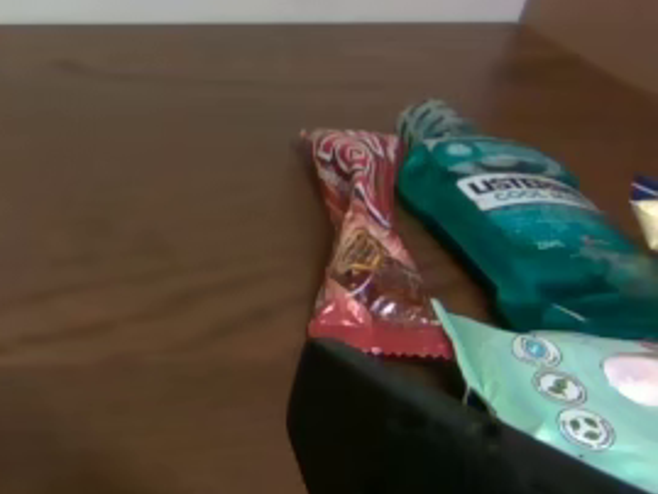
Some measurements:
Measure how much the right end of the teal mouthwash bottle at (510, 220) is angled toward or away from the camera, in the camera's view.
39° toward
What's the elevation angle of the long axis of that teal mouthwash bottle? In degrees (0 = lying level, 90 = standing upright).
1°
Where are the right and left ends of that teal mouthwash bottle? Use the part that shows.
(647, 341) and (398, 118)
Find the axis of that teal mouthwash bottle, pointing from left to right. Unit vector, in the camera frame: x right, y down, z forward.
[0.40, 0.63, -0.67]
